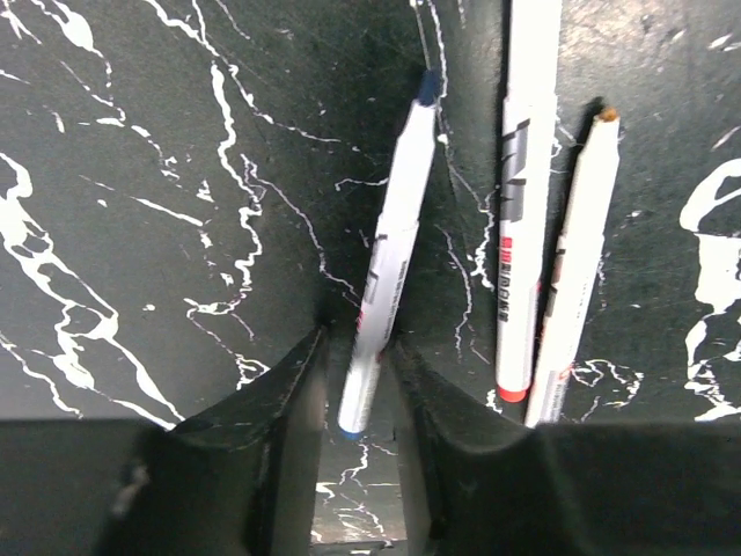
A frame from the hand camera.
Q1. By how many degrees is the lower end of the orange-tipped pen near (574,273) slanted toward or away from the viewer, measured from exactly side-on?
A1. Away by 41°

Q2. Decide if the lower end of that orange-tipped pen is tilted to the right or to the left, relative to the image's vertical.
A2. Left

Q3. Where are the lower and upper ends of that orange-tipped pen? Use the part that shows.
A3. (540,429) and (609,107)

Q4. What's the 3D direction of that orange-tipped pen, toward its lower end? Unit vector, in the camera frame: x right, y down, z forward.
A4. x=0.11, y=0.78, z=0.61

